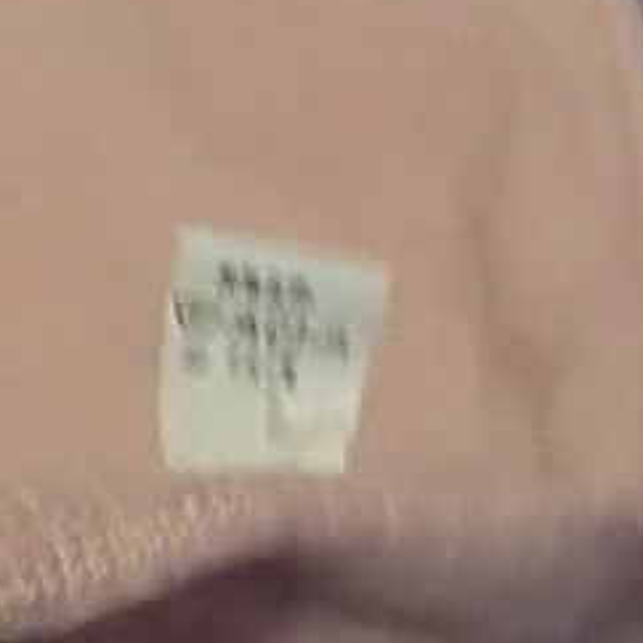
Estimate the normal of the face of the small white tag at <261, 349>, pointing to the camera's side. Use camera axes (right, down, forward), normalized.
x=-0.23, y=-0.48, z=-0.85
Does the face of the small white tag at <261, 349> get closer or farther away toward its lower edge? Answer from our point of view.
Closer
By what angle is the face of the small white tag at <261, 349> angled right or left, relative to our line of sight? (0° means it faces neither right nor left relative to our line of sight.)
17 degrees left
